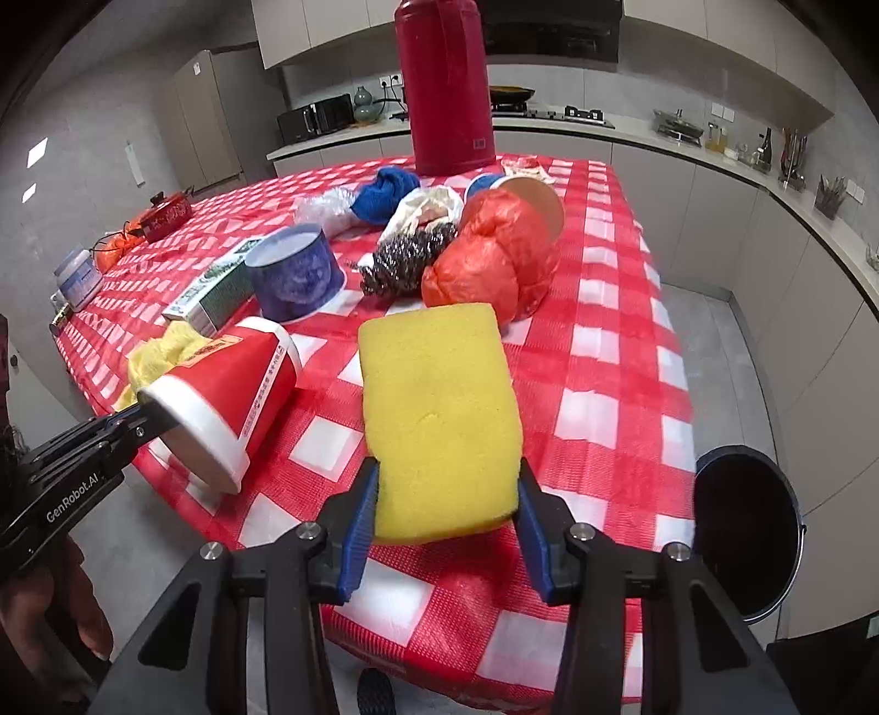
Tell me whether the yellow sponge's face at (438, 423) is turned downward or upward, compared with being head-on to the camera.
up
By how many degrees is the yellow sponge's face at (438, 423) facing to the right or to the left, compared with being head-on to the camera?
7° left
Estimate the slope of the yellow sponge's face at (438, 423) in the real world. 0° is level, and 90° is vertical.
6°
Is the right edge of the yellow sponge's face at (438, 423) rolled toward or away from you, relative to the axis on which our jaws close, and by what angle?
6° toward
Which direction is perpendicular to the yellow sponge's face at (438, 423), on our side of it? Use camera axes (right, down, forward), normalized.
[-0.11, -0.60, -0.79]
